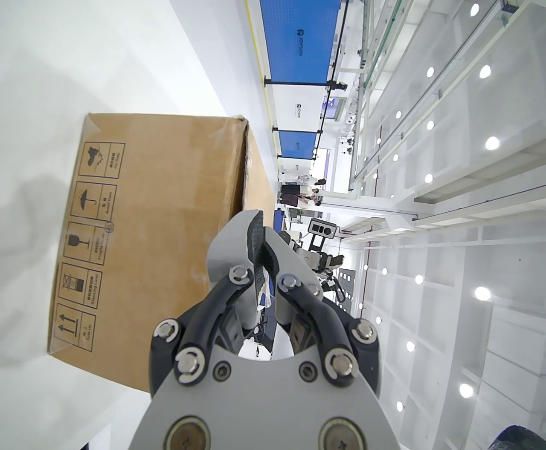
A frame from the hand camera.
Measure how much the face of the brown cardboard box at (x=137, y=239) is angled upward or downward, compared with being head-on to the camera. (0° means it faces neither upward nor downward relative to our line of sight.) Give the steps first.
Normal (right, down, forward): (-0.09, -0.09, -0.99)
Result: Up by 2 deg
